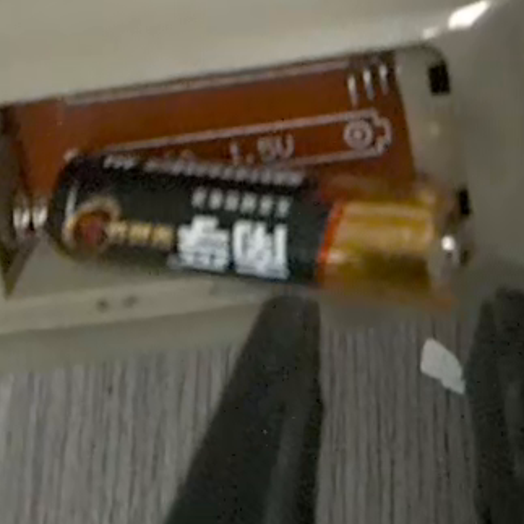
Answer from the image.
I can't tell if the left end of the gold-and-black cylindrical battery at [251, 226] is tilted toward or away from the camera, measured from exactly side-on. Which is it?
away

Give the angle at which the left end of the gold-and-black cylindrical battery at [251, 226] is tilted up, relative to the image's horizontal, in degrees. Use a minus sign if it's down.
7

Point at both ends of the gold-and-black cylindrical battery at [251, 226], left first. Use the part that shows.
[34, 198] and [462, 253]

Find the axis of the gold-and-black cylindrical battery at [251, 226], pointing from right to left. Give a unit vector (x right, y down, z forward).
[-0.95, -0.14, 0.27]

